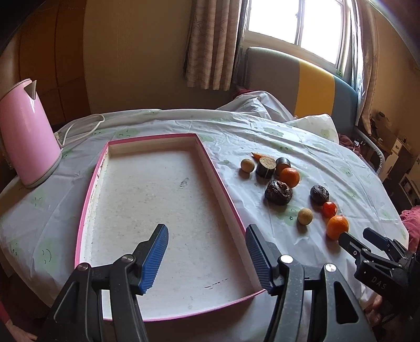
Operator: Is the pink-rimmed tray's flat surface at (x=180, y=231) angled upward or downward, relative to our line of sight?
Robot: up
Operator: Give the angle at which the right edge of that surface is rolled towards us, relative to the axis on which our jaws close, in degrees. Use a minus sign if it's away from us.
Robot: -5
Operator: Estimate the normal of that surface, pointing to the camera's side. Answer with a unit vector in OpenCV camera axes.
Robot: [0.12, -0.77, -0.63]
